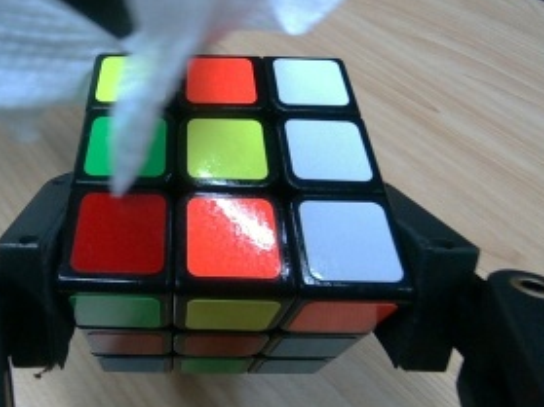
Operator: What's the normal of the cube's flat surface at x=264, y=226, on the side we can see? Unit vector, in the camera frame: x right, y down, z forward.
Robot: x=0.24, y=-0.43, z=-0.87
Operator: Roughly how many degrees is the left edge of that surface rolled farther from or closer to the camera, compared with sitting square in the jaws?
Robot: 1 degree closer to the camera.
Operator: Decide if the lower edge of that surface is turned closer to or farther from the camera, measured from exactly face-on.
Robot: Closer to the camera.
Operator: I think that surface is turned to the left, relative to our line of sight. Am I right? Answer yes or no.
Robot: No.
